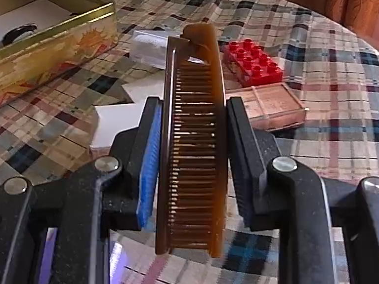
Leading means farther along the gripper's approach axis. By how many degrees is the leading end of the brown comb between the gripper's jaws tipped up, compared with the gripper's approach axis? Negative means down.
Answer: 30
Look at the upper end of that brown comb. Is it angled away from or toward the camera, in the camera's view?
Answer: Away.
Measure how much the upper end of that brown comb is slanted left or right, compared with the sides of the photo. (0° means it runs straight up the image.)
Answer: 1 degree right.
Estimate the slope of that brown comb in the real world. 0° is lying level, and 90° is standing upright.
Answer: 19 degrees.
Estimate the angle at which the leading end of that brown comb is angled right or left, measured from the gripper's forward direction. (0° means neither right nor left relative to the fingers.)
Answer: 1 degree right.
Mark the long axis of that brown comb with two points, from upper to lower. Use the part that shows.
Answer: x=196, y=23 and x=192, y=256
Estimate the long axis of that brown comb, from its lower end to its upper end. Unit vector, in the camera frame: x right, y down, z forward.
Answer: x=0.02, y=-0.92, z=0.40
